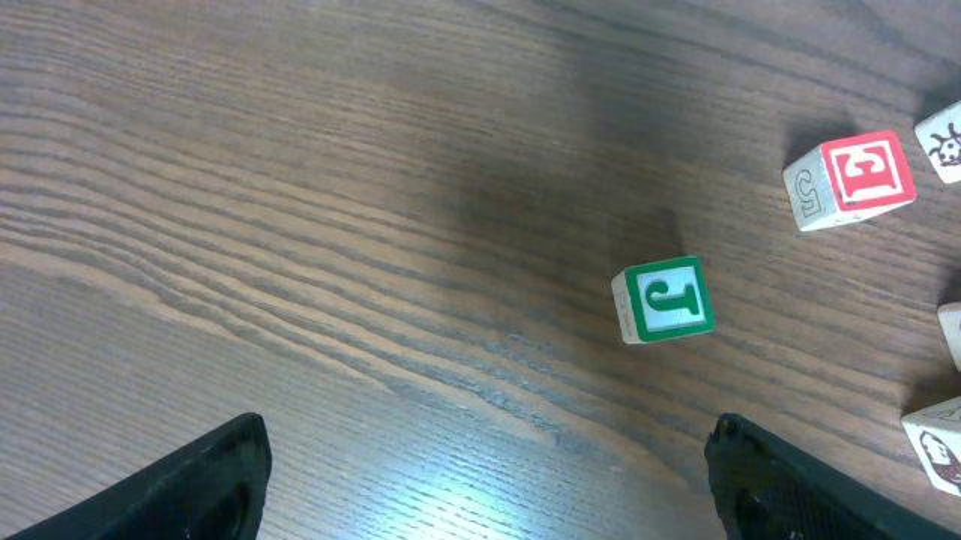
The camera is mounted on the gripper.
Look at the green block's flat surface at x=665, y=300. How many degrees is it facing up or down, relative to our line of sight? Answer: up by 6°
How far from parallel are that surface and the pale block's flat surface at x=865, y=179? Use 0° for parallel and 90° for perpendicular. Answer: 1°
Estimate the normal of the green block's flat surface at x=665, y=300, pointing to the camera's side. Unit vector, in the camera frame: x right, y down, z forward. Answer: (-0.09, -0.15, -0.98)
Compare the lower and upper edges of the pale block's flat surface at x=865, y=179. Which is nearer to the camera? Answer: lower
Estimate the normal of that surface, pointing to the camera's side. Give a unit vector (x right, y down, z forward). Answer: (-0.11, -0.16, -0.98)
